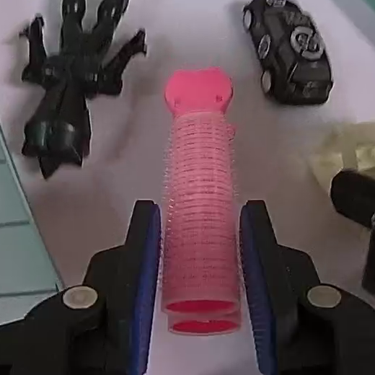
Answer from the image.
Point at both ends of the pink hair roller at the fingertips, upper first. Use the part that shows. x=198, y=67 and x=204, y=335
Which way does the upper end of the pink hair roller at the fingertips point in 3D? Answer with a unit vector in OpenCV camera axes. x=0.00, y=-0.80, z=0.60
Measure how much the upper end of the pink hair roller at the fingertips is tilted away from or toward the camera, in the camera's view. Away by 38 degrees
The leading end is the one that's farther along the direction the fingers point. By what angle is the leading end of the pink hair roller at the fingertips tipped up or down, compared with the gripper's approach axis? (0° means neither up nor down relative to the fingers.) Up by 27 degrees
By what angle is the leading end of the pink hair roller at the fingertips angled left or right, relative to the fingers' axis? 0 degrees
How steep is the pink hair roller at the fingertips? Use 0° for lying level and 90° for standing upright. 13 degrees
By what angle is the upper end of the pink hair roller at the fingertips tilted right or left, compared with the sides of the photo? Left by 1 degree
